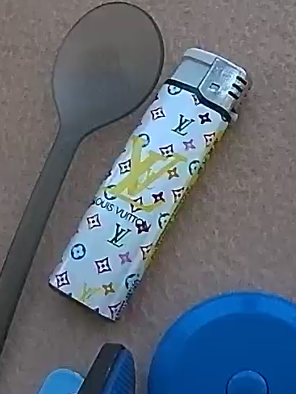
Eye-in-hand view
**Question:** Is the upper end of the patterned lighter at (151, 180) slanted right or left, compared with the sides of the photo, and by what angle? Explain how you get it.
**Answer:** Ends: upper (228, 58); lower (79, 305)
Result: right by 31 deg

